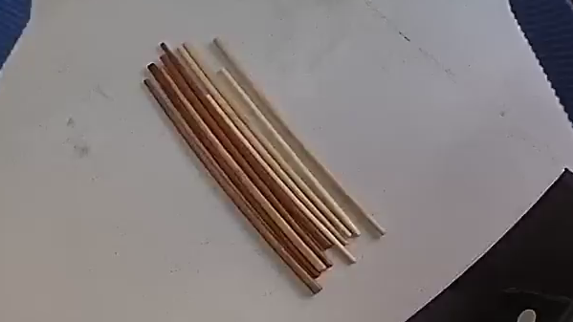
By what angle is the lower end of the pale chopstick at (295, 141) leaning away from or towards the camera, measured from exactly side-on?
21 degrees towards

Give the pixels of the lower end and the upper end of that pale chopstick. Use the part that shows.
(381, 235) and (213, 41)

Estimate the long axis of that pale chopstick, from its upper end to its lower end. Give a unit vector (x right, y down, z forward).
(0.58, 0.75, -0.32)

